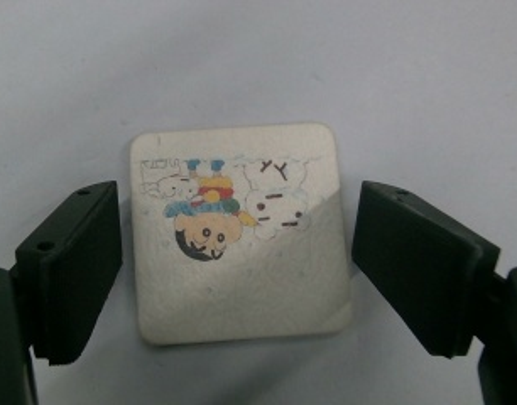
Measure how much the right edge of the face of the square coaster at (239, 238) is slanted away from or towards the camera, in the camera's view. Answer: 5° away.
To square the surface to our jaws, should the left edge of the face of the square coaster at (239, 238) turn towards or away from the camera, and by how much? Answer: Turn it 1° away from the camera.
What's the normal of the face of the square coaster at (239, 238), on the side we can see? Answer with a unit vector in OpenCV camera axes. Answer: [0.13, -0.08, -0.99]
